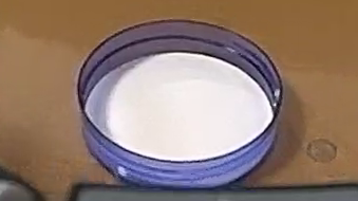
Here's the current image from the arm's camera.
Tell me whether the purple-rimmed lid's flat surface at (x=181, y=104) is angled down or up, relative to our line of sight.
up
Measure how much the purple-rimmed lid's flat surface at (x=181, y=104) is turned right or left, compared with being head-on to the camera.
right by 7 deg
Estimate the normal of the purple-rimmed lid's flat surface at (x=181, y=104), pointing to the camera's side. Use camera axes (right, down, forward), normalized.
[0.09, -0.66, -0.75]
